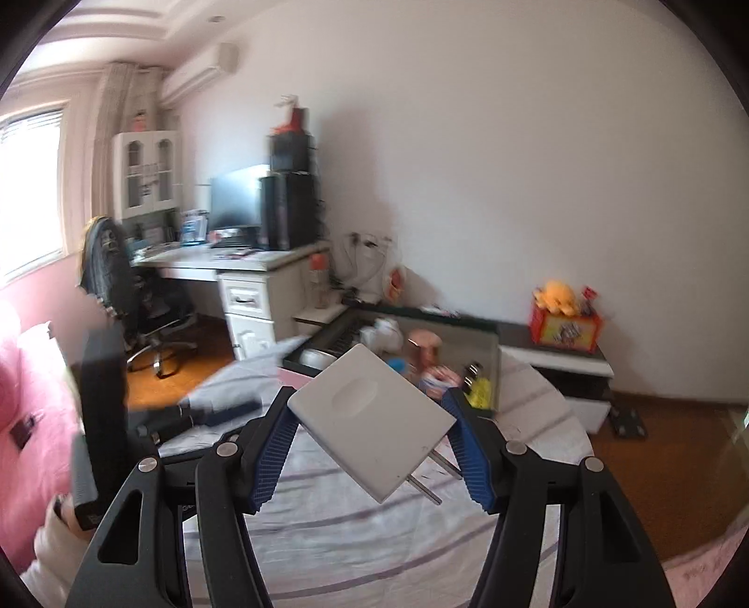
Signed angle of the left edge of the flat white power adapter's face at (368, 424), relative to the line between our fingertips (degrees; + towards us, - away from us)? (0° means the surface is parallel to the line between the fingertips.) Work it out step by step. Normal (right, down, forward): (0.01, -0.66, -0.75)
Line between the fingertips: (1.00, 0.00, 0.02)
Result: 0
